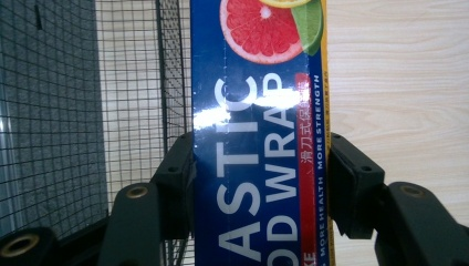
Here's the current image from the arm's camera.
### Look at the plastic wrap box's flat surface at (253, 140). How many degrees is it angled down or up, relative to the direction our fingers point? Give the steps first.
Normal (right, down, forward): (-0.04, -0.06, -1.00)
Fingers: (0.00, -0.30, 0.95)
Result: Up by 21 deg

